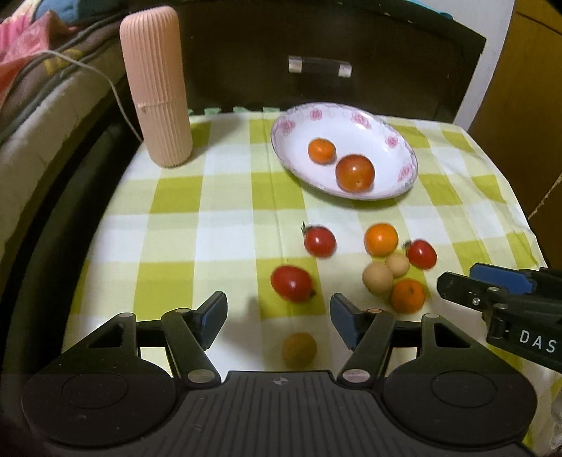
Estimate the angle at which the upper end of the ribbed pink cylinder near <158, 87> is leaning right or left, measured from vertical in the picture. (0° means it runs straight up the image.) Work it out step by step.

Ends: upper <148, 9>; lower <175, 166>
Result: left by 10 degrees

